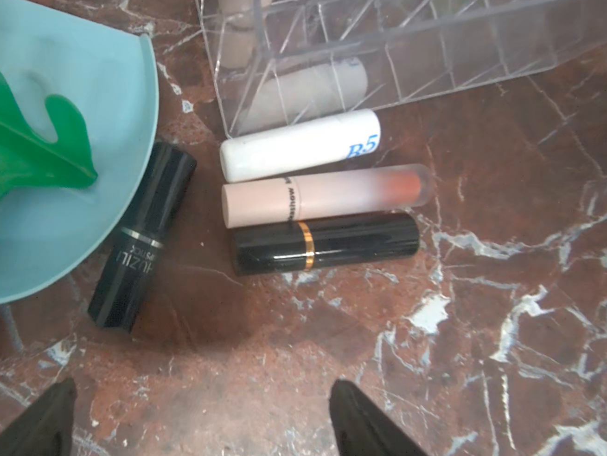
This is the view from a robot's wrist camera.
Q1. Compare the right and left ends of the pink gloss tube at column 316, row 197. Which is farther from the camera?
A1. right

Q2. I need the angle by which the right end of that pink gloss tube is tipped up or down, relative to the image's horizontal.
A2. 7° up

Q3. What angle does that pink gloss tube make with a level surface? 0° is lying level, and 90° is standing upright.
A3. 1°

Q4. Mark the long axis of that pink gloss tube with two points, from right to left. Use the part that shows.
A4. column 433, row 182 and column 222, row 209

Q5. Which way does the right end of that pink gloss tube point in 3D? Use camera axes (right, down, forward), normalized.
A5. x=0.91, y=-0.12, z=0.39

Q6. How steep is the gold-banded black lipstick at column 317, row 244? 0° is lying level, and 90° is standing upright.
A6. 0°

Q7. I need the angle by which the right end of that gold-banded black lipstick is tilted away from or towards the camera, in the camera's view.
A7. 25° away

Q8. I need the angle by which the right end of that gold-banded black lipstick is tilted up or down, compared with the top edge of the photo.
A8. 7° up

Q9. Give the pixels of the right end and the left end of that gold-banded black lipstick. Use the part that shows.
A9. column 419, row 231 and column 232, row 255

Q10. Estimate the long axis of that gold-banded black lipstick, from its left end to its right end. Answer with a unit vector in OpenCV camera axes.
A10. x=0.92, y=-0.12, z=0.36

